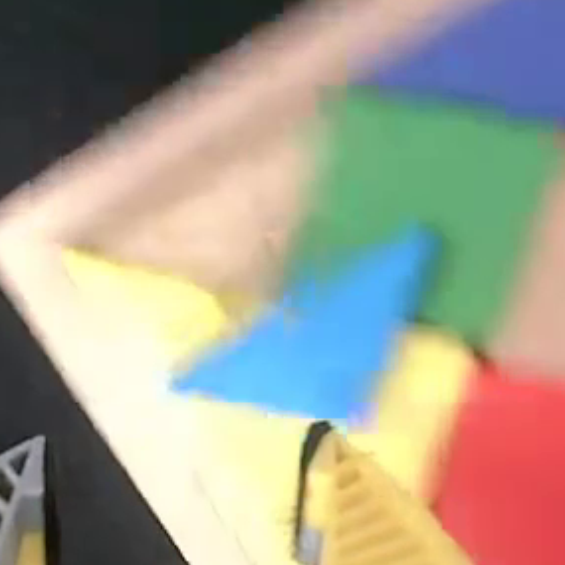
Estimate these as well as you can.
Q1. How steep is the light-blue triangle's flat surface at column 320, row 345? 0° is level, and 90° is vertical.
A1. 17°

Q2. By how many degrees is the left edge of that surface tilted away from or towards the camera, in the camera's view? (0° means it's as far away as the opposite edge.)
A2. away by 3°

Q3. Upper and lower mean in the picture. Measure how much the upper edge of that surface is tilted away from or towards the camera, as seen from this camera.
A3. away by 5°

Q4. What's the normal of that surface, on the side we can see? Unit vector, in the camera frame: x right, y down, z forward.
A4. [-0.09, -0.15, -0.98]

